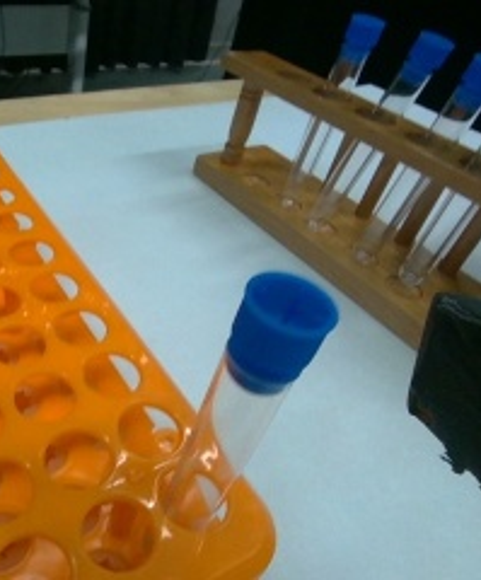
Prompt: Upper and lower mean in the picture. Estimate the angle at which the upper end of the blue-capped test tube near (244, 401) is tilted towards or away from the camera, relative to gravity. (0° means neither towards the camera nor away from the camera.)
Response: 2° away from the camera

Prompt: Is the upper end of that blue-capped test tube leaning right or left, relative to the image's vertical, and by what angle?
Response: 27° right

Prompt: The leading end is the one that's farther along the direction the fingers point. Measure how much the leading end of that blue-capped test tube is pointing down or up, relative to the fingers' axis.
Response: 68° down

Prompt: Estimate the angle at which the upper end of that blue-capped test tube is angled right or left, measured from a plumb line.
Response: 1° right

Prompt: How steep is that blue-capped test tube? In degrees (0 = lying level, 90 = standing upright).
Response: 88°

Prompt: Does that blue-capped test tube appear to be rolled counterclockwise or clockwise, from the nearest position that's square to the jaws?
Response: Clockwise

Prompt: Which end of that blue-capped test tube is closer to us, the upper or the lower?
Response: The upper end

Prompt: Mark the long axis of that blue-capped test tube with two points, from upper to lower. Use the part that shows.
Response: (304, 280) and (181, 525)

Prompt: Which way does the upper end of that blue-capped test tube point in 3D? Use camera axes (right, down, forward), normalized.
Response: (0.30, -0.76, -0.57)

